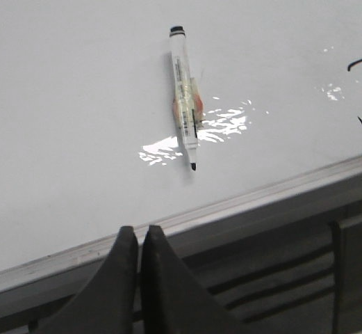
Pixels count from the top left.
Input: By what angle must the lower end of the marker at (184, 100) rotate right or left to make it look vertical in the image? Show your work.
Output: Ends: lower (193, 170); upper (175, 26)
Result: Turn it left by 7°.
